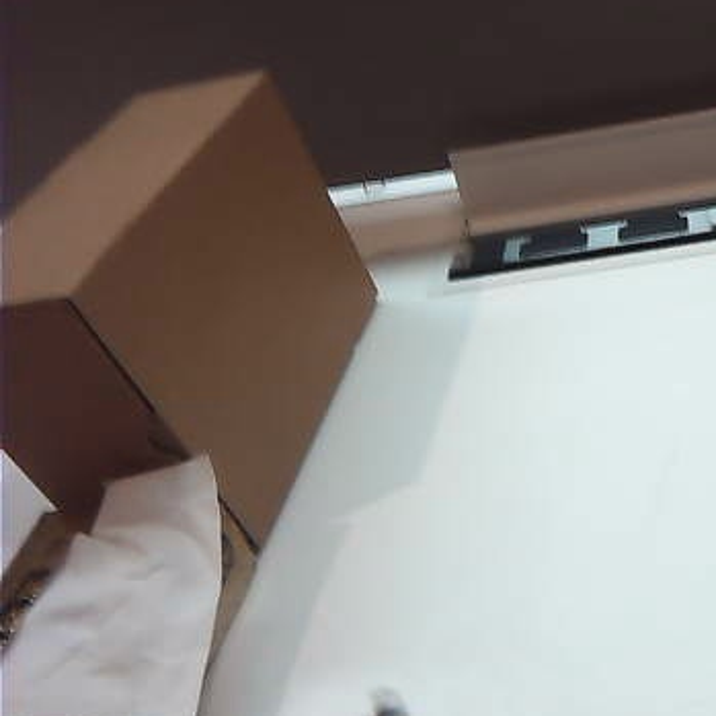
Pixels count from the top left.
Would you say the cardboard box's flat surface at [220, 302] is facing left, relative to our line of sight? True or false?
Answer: False
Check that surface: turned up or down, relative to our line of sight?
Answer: Up
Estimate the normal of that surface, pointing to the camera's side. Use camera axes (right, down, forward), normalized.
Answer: x=0.88, y=-0.13, z=-0.46
